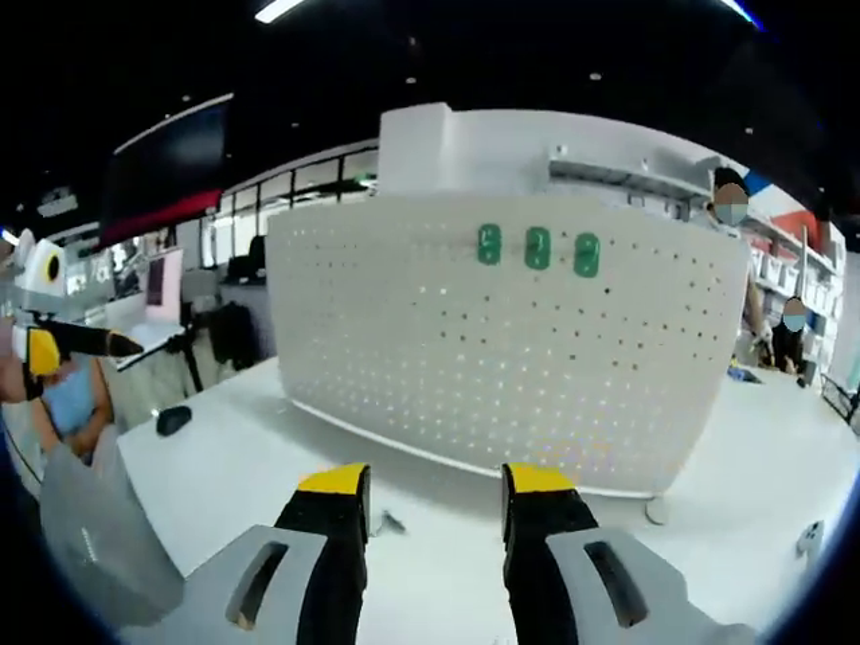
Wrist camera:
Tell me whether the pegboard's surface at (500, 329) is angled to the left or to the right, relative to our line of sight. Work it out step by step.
Normal (right, down, forward): (-0.40, 0.25, -0.88)
Result: To the left

